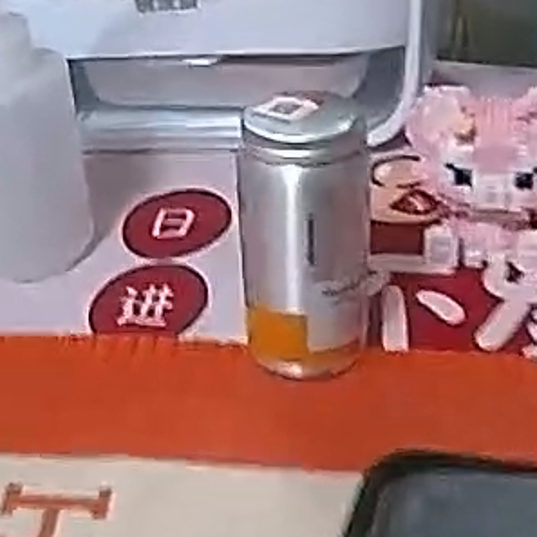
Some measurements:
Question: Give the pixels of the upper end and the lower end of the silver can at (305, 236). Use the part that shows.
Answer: (302, 95) and (310, 378)

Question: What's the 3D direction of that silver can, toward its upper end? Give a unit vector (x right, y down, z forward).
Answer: x=-0.05, y=-0.88, z=-0.48

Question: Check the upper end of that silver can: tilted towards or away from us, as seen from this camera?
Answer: towards

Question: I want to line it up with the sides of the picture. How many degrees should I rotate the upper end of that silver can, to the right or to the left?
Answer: turn it 1 degree right

